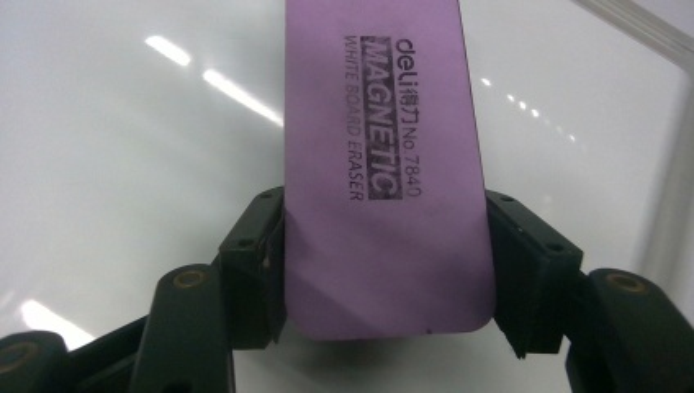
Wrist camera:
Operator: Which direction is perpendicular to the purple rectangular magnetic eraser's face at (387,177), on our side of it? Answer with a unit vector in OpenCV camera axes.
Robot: (-0.01, -0.20, -0.98)
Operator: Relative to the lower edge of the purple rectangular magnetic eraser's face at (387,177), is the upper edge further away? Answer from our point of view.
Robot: yes
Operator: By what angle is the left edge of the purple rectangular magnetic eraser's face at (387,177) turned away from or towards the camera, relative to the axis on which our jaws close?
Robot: away by 1 degree
